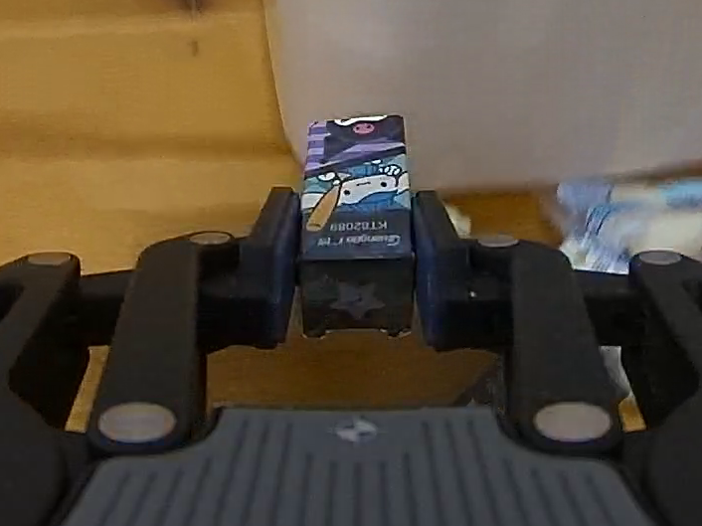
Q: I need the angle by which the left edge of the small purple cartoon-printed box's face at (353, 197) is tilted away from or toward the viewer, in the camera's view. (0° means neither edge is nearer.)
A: 4° away
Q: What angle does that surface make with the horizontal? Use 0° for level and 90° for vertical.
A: 18°
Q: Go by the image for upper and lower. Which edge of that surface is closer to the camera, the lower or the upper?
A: lower
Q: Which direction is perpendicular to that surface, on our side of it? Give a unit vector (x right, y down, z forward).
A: (-0.05, -0.69, -0.72)
